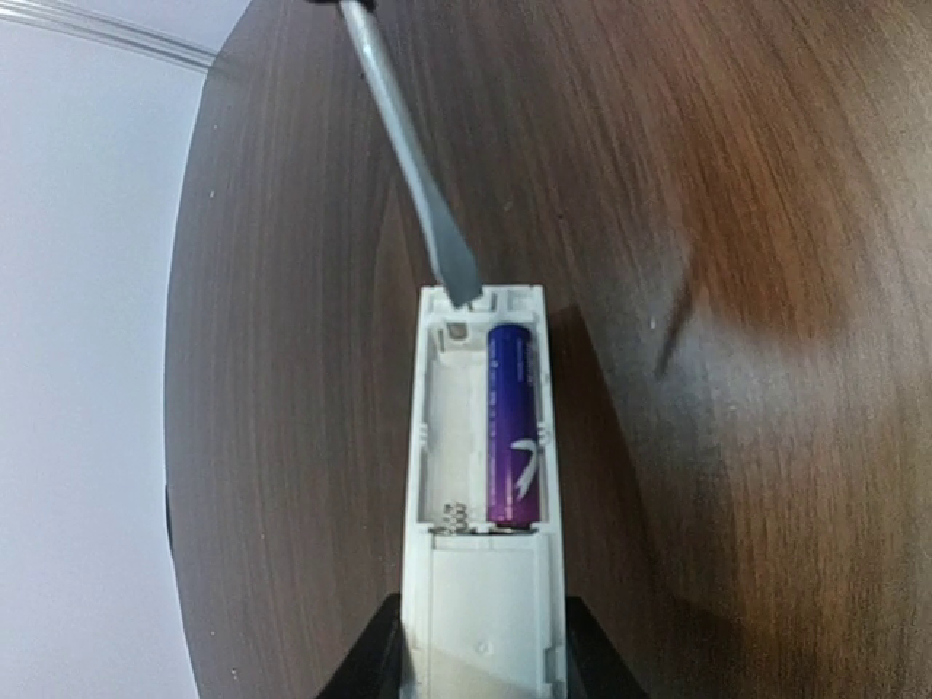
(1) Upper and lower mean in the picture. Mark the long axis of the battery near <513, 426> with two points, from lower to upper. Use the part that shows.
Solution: <515, 528> and <509, 324>
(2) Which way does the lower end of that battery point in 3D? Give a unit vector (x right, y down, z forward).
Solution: x=-0.01, y=0.86, z=-0.51
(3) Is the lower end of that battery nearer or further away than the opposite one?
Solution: nearer
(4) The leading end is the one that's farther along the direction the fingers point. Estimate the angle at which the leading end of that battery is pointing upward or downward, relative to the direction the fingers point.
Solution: 37 deg upward
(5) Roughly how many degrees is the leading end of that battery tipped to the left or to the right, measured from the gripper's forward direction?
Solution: 1 deg to the left
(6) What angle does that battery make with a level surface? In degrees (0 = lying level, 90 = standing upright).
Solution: 17 deg
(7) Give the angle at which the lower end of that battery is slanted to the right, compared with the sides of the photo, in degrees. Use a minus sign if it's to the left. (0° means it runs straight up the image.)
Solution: 2
